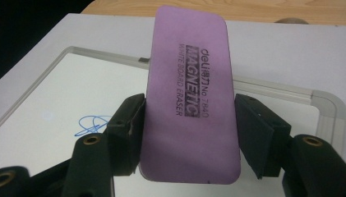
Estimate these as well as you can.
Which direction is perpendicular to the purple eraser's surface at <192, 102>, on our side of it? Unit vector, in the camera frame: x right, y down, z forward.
(0.09, -0.33, -0.94)

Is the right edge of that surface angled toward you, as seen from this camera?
no

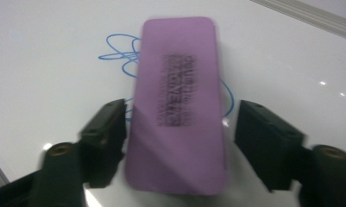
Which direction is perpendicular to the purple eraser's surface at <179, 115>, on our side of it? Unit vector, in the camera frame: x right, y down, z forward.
(-0.05, -0.32, -0.94)

